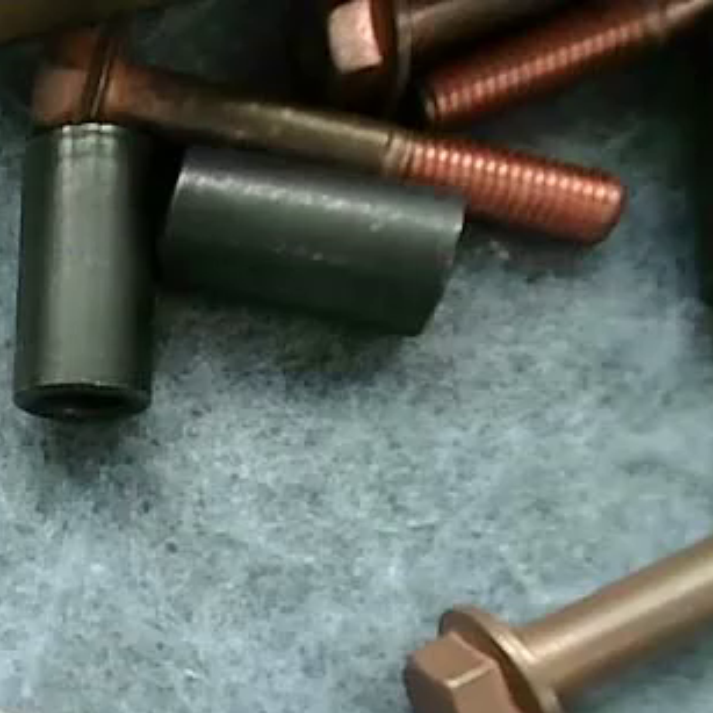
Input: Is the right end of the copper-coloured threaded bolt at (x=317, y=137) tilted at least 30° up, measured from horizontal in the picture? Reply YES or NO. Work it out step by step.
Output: Ends: right (x=620, y=211); left (x=40, y=70)
Result: NO
